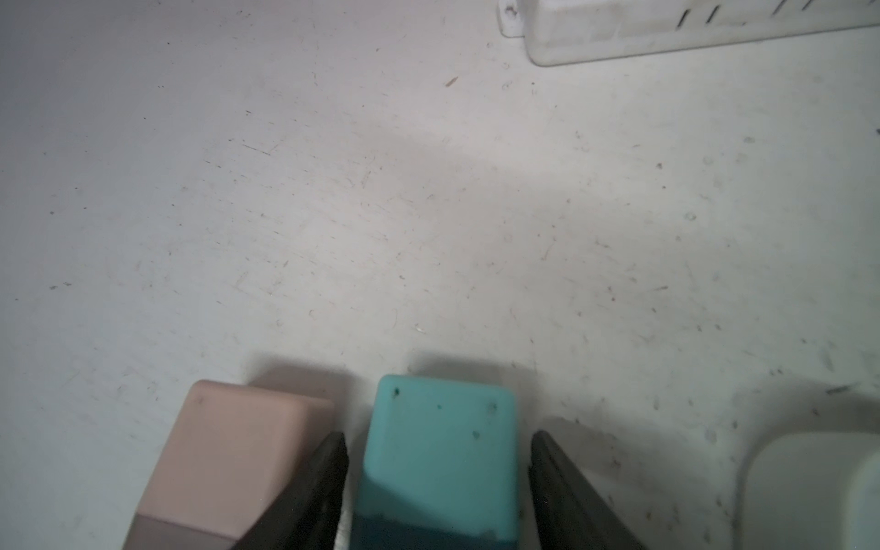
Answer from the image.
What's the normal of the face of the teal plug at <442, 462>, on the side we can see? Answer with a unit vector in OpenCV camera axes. [-0.10, -0.49, -0.87]
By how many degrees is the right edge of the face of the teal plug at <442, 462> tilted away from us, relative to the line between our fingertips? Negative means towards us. -6
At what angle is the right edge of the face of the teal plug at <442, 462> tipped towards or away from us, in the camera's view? 5 degrees towards us
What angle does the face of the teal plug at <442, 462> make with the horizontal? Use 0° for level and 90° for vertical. 8 degrees
